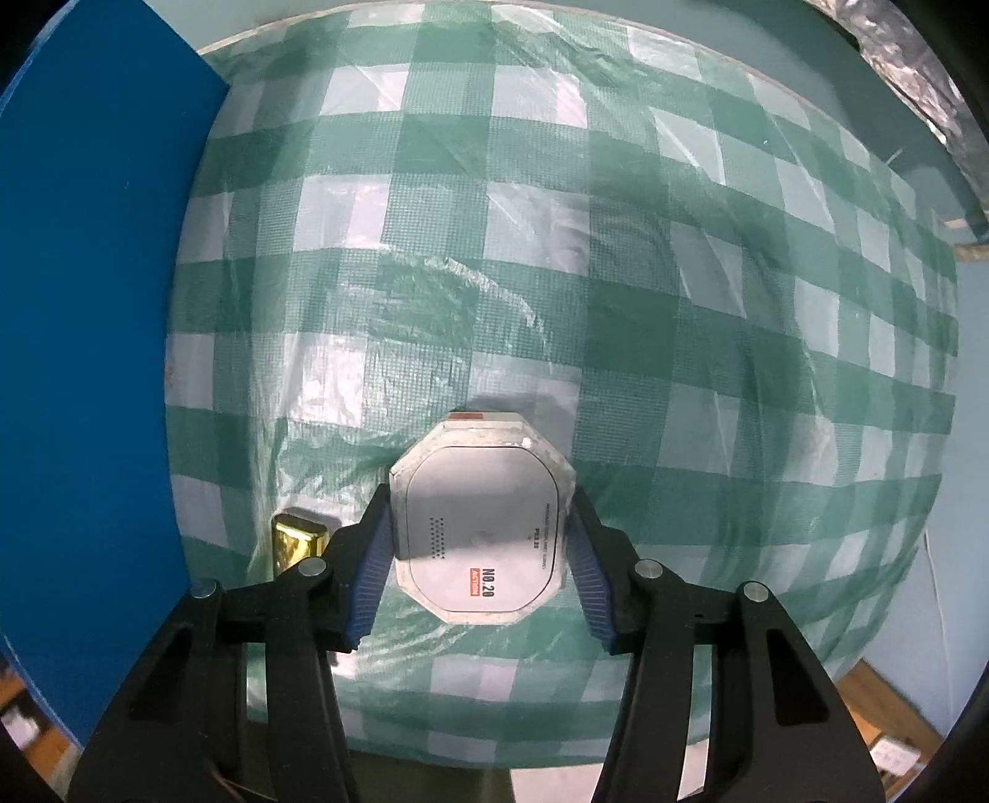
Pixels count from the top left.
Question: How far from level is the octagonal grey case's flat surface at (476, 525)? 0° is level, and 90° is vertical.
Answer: 5 deg

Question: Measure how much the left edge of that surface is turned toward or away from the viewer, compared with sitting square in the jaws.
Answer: Away from the viewer by 1 deg

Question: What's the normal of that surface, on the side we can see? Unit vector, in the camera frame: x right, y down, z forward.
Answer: x=0.02, y=0.05, z=-1.00

